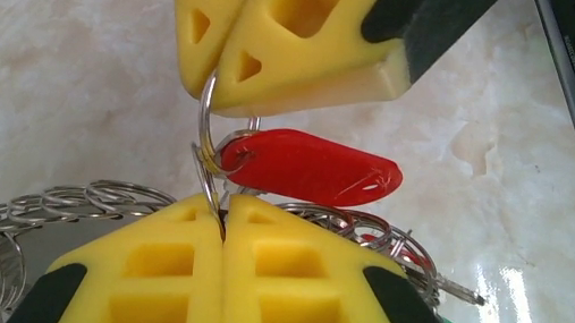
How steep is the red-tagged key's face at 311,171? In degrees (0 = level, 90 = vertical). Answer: 79°
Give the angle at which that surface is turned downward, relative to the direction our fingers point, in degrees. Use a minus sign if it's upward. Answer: 6
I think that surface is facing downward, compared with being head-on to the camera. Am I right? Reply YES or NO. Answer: YES
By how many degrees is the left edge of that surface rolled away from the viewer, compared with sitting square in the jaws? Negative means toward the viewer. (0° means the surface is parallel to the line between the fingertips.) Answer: -13
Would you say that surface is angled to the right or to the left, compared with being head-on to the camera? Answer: to the right
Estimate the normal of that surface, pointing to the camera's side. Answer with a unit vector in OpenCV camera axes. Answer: x=0.33, y=0.69, z=-0.65
